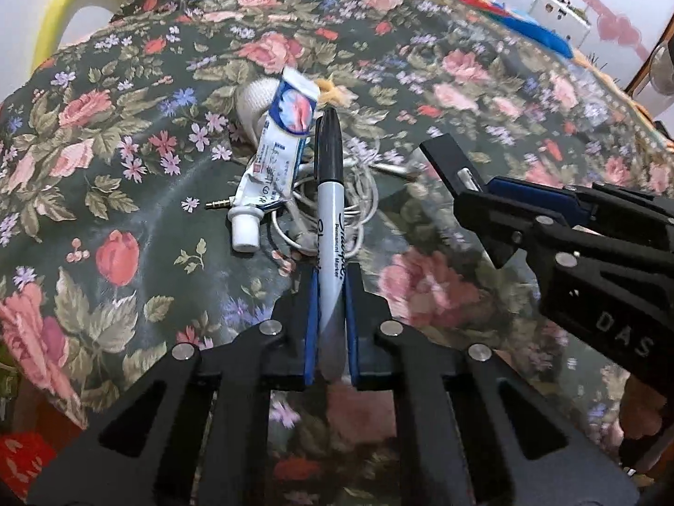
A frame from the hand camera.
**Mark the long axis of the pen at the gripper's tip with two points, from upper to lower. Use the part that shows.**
(328, 108) and (333, 380)

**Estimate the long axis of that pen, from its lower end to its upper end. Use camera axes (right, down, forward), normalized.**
(-0.03, -0.97, 0.24)

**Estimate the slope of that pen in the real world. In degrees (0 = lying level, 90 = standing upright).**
9 deg

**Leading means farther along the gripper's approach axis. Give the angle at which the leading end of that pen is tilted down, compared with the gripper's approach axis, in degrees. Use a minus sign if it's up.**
-51

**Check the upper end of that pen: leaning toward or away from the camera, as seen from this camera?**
away from the camera

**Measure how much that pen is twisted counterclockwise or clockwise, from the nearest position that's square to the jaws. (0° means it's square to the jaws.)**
counterclockwise by 2 deg

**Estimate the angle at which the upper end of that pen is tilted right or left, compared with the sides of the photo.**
left by 1 deg

